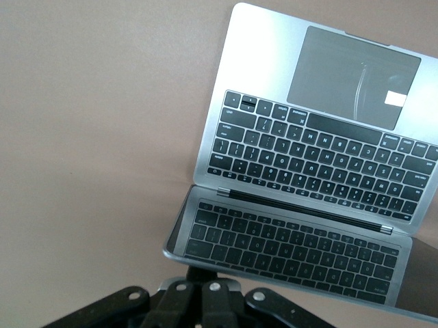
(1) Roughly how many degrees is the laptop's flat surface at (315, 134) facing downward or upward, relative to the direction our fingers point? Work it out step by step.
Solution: Normal (right, down, forward): (0.00, 0.22, -0.97)
Fingers: (0.01, -0.08, 1.00)
Result: Down by 9 deg
